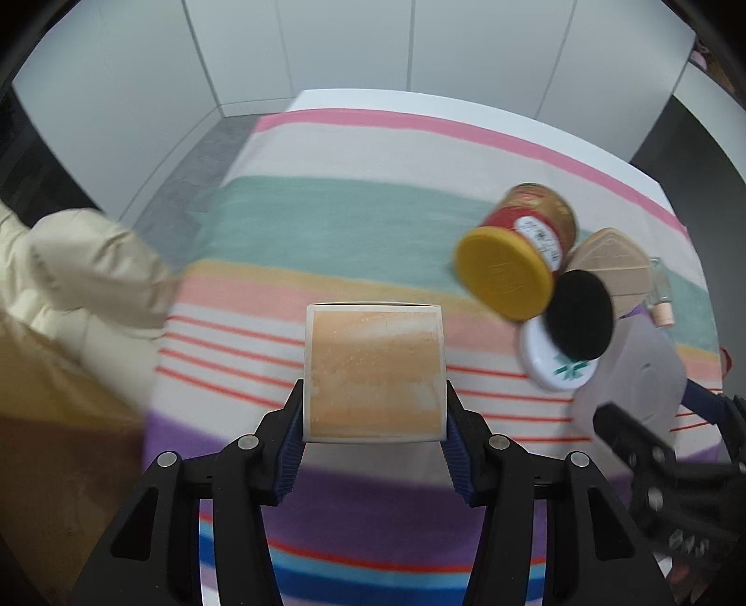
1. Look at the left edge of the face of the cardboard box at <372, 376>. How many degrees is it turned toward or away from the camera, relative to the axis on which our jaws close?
1° toward
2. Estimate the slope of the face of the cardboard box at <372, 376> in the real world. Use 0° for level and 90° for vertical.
5°
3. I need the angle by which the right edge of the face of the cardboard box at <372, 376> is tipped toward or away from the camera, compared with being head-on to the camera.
2° away
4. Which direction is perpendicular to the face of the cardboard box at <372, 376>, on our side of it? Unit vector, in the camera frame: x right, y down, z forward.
[0.04, -0.32, -0.95]
